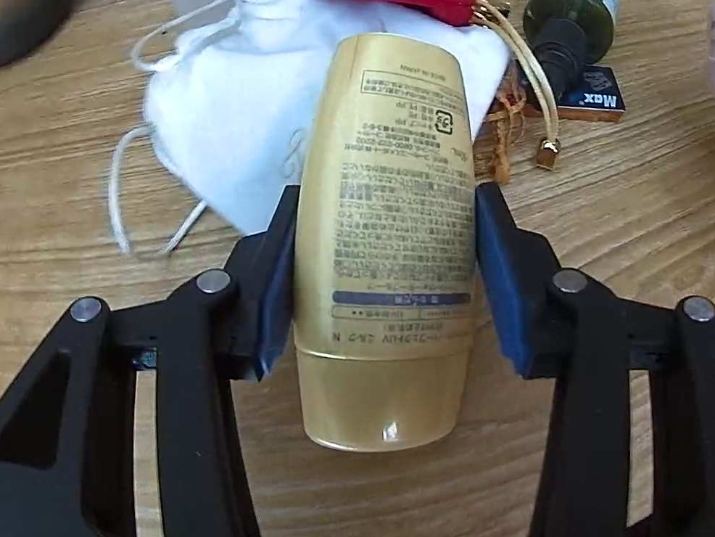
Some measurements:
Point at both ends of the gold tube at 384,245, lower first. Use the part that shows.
370,453 and 398,34
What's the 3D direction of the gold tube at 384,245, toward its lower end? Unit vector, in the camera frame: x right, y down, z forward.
x=-0.08, y=1.00, z=0.03
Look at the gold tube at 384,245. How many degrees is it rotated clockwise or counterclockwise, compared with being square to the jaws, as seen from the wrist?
CW by 4 degrees
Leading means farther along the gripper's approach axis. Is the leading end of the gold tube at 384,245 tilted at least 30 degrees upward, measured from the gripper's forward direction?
yes
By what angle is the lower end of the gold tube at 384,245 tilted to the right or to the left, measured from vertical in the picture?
left by 4 degrees
